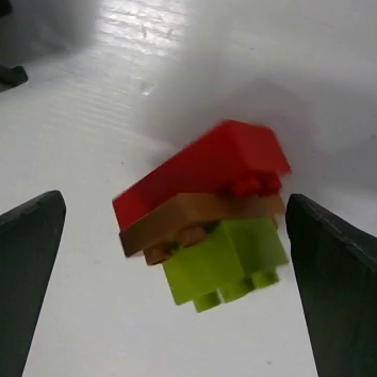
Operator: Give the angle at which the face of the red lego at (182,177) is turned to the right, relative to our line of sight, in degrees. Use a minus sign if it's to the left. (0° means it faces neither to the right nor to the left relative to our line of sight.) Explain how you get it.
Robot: Normal (right, down, forward): (-0.57, -0.09, -0.81)
Result: -36
